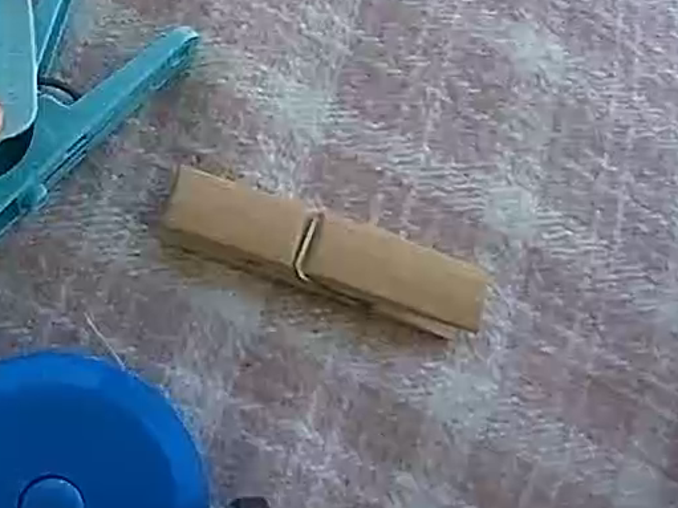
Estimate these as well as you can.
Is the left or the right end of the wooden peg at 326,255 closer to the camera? The left end
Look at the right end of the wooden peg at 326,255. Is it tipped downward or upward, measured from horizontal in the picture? Downward
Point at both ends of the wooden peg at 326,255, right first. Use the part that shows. 485,314 and 164,199
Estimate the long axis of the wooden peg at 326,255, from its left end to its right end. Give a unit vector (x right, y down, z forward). [0.92, 0.32, 0.21]
